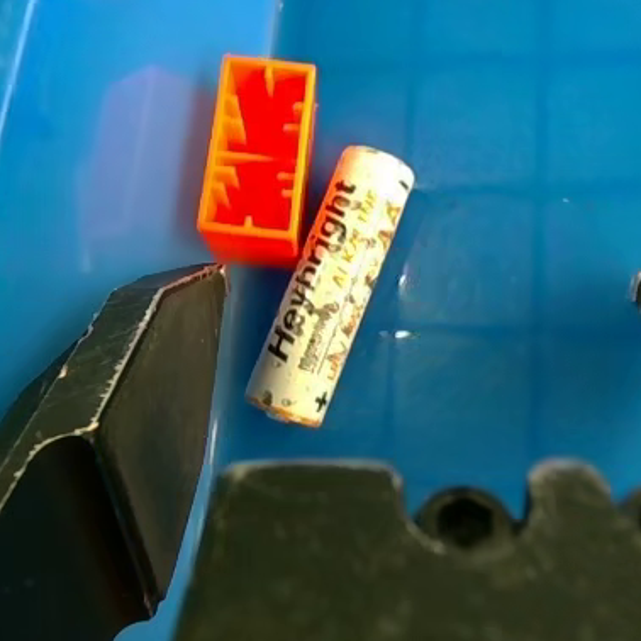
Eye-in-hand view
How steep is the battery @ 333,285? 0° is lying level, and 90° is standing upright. 5°.
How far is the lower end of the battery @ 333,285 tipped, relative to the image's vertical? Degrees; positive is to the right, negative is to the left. -20
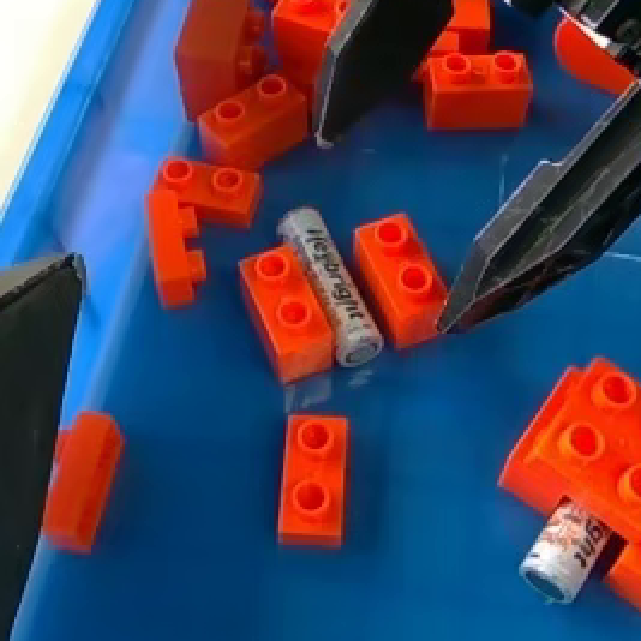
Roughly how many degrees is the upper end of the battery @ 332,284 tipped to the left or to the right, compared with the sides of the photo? 27° left.
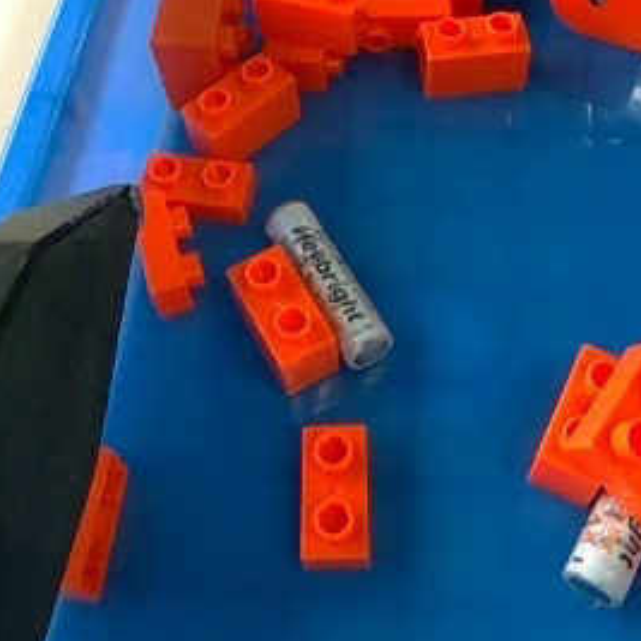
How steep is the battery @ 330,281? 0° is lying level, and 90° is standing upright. 1°.
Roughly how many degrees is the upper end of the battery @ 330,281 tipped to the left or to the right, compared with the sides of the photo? 32° left.
